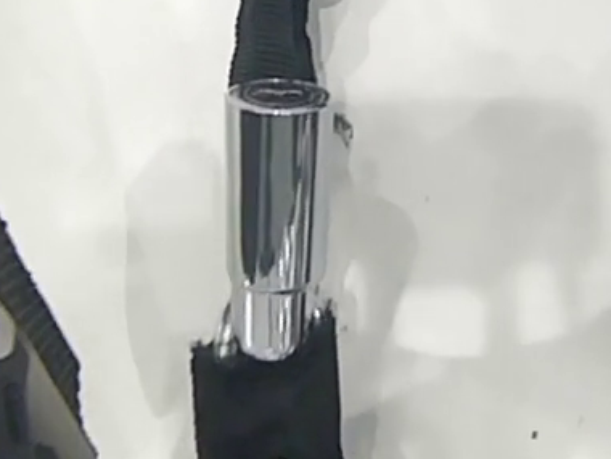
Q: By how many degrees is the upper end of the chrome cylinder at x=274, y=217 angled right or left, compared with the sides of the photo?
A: right by 1°
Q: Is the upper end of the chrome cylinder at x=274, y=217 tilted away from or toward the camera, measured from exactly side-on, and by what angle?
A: toward the camera by 31°
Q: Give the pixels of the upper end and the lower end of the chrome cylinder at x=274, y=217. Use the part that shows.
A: x=277, y=80 and x=272, y=360
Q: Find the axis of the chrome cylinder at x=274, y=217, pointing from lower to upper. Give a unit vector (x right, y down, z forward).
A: [0.03, -0.86, -0.52]
